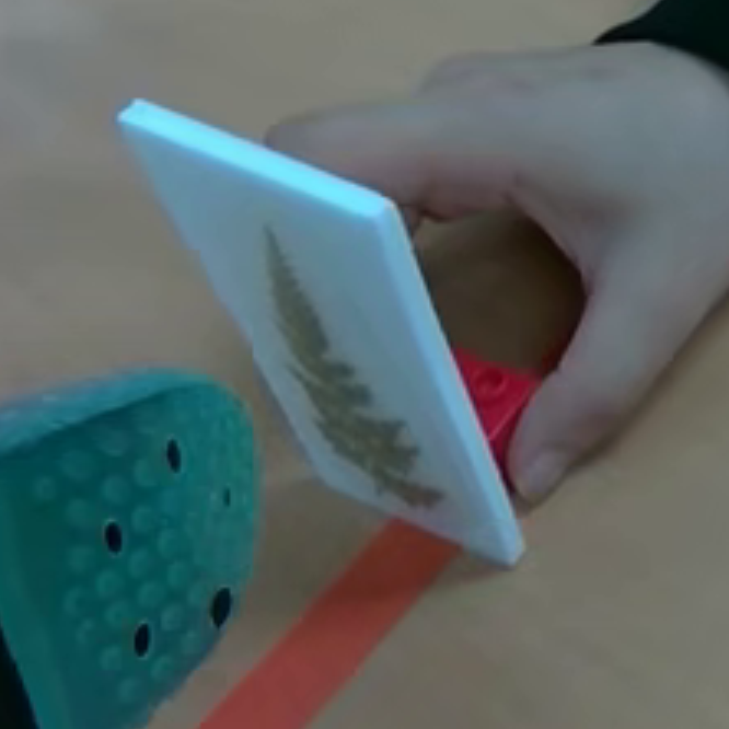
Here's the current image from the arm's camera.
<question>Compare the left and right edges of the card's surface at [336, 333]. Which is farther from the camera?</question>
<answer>The left edge</answer>
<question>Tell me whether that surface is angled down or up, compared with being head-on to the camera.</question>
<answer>Down</answer>
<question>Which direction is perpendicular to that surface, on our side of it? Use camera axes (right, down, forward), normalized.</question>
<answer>[-0.61, 0.69, -0.38]</answer>
